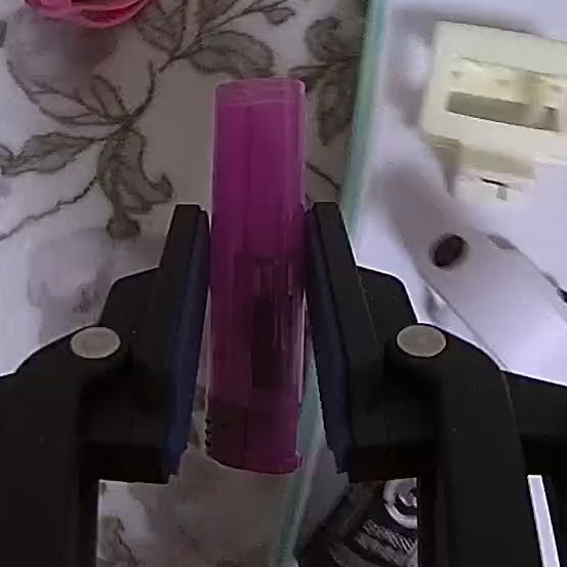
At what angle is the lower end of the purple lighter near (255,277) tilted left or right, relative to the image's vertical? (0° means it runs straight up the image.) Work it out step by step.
Ends: lower (251,474); upper (258,77)
Result: Left by 1°.
